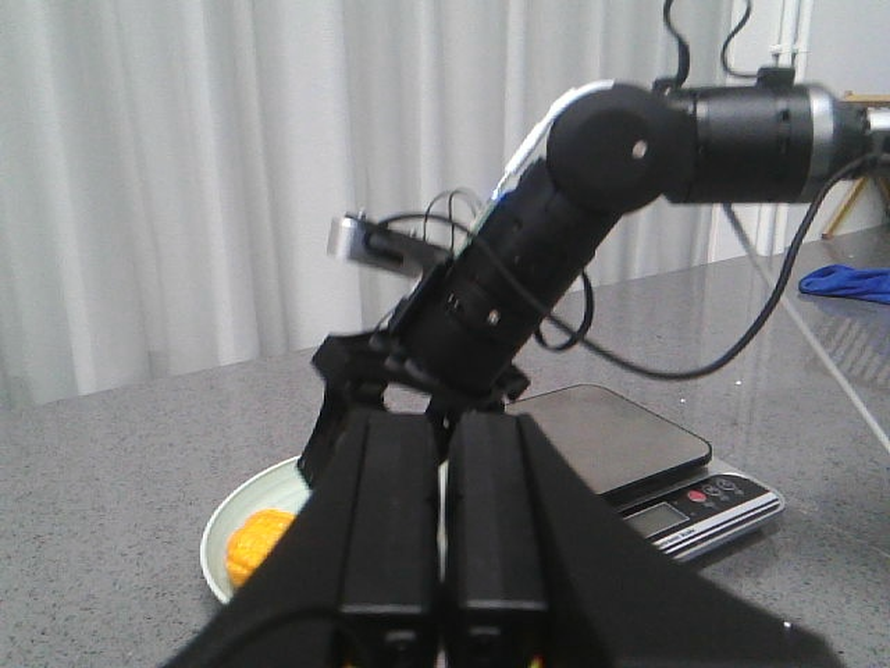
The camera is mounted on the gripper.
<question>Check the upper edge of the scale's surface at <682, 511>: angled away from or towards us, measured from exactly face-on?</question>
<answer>Away from us</answer>
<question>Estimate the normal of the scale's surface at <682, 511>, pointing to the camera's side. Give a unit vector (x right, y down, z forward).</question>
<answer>[0.03, -0.91, -0.42]</answer>
